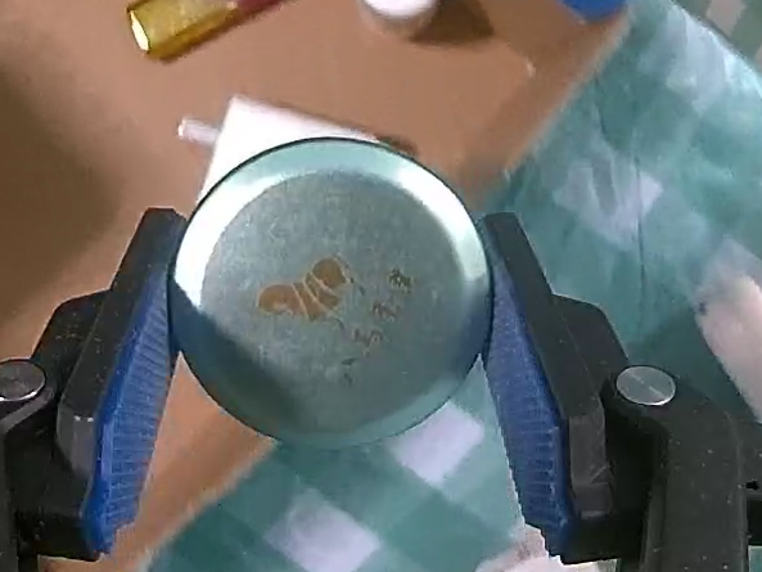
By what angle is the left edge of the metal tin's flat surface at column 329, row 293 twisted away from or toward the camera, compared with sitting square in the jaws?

away by 4°

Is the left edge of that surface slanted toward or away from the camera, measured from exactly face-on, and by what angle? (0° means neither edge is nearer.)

away by 4°

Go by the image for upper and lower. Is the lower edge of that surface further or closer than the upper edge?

further

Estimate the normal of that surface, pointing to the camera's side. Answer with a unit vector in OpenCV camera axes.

[0.00, 0.25, -0.97]

